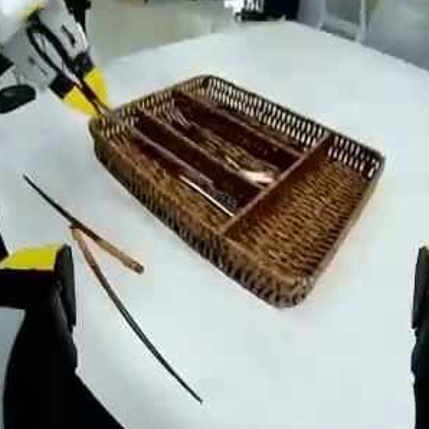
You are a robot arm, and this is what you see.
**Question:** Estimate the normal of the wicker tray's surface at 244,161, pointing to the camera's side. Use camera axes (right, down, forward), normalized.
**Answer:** x=0.05, y=-0.61, z=-0.79

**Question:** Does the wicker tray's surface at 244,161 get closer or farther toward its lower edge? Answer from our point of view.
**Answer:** closer

